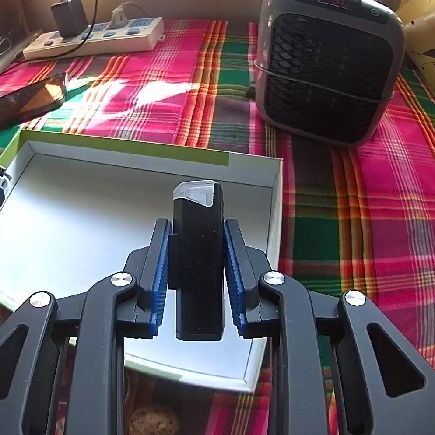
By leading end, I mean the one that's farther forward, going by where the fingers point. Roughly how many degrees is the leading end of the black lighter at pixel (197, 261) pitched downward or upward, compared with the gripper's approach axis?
up by 60 deg
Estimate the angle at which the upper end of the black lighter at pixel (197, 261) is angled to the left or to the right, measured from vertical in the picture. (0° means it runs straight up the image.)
left by 3 deg
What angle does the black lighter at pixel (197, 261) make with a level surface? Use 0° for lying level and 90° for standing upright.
24 deg
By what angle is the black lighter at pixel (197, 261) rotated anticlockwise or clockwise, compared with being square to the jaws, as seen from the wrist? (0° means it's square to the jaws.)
anticlockwise by 3 deg
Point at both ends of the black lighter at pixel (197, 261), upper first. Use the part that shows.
(194, 181) and (201, 341)
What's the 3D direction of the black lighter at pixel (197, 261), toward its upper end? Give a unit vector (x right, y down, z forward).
(-0.06, -1.00, 0.05)
